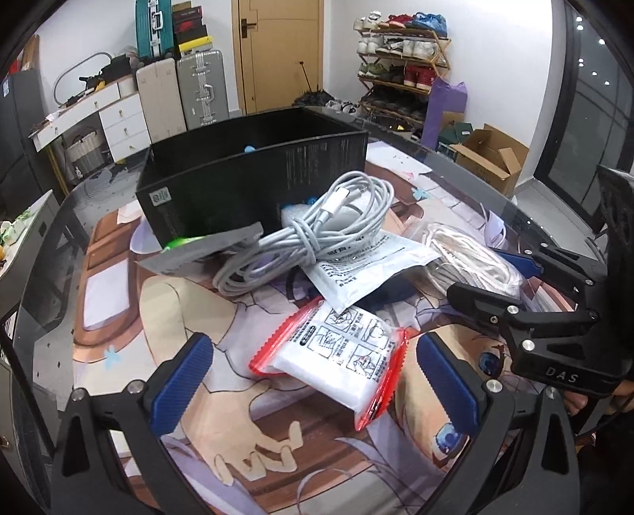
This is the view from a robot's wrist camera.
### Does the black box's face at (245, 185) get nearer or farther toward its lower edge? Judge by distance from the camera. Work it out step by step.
Normal (right, down, forward): (0.49, 0.63, -0.60)
Result: farther

